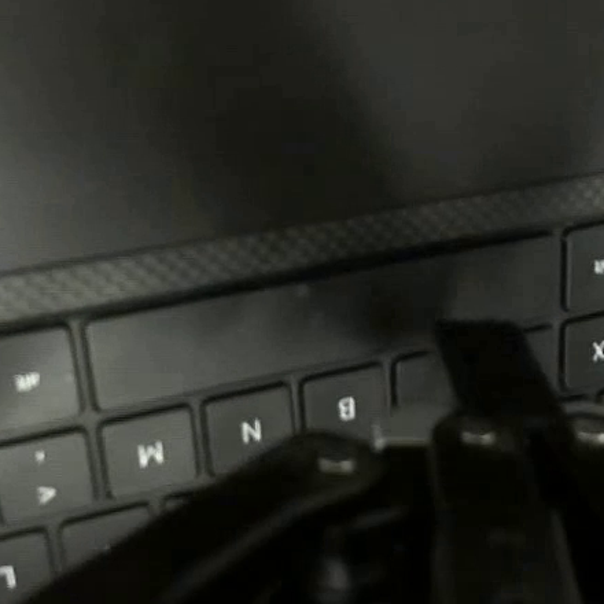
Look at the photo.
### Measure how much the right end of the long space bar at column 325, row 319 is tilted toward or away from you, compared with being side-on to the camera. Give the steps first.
Ends: right column 562, row 265; left column 92, row 372
Axis, left to right (right, down, forward): [0.94, -0.21, 0.29]
Result: 19 deg away

